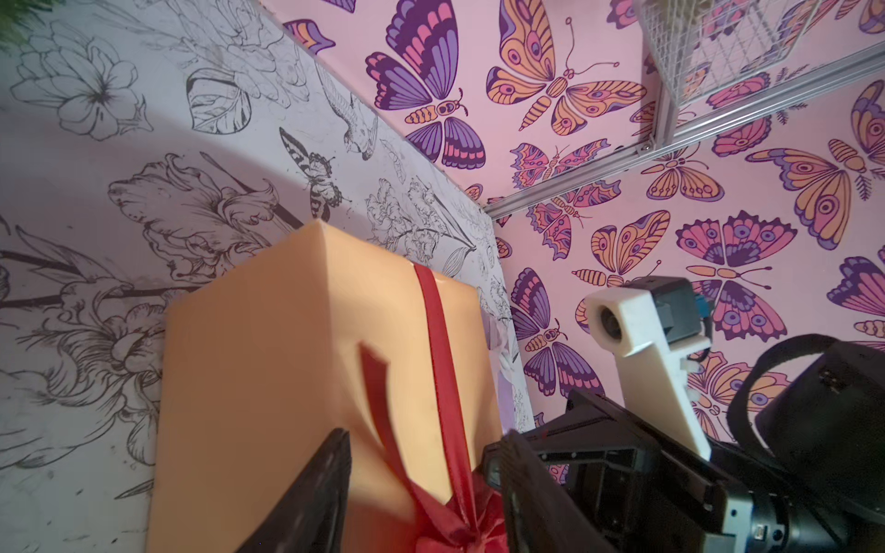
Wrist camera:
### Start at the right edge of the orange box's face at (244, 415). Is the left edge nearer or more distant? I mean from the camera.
more distant

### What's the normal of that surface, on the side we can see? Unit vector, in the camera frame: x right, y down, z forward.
(-0.41, -0.17, -0.89)

